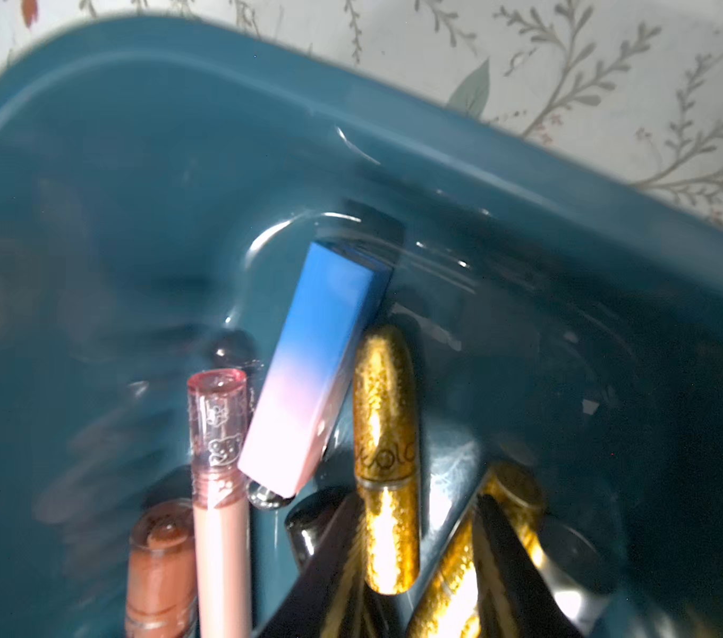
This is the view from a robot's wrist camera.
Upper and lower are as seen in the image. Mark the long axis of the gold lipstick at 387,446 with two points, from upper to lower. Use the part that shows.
379,326 and 397,594
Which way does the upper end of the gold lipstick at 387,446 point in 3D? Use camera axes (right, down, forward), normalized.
(-0.08, -0.99, -0.10)
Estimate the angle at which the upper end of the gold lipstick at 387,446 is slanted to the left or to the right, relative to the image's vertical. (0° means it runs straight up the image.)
Left by 4 deg
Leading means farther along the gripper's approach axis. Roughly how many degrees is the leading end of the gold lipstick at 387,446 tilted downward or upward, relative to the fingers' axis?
Up by 69 deg
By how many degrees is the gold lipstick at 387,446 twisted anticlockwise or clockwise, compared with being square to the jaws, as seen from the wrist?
Anticlockwise by 4 deg
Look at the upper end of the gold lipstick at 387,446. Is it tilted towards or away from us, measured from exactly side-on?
Towards
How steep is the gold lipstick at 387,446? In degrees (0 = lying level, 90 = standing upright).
1 deg
